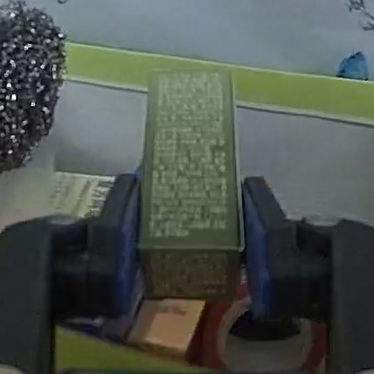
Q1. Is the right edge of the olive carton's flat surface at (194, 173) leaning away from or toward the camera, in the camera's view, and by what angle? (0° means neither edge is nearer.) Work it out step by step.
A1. Normal (right, down, forward): [-0.06, -0.63, -0.78]
Result: toward the camera by 4°

